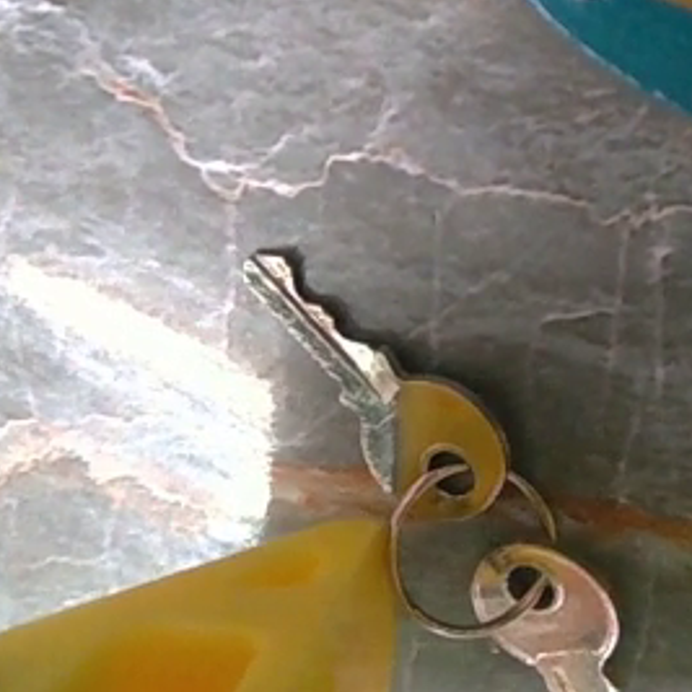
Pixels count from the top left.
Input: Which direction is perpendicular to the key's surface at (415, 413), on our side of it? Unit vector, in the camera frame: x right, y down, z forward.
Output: (-0.39, 0.32, -0.86)
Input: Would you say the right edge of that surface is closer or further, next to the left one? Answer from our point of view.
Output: Closer.
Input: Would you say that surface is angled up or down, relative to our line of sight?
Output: Down.
